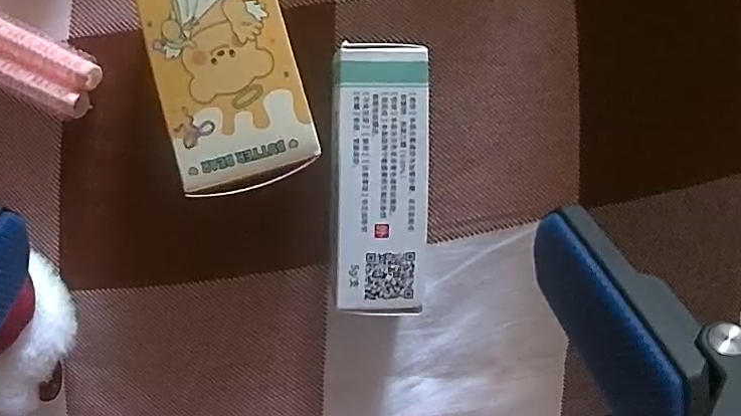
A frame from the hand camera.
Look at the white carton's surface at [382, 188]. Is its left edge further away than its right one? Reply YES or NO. NO
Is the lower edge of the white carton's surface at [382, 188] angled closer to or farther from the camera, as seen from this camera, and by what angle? Farther from the camera by 4 degrees
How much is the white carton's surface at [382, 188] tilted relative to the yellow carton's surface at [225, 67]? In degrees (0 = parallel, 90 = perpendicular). 4 degrees
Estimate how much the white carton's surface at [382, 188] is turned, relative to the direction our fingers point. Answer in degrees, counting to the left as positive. 2
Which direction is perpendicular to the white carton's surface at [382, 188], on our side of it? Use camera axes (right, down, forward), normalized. x=0.12, y=0.11, z=-0.99
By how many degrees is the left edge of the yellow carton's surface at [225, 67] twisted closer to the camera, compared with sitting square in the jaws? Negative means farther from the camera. 2
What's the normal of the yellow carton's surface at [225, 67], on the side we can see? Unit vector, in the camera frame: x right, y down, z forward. x=0.18, y=0.09, z=-0.98
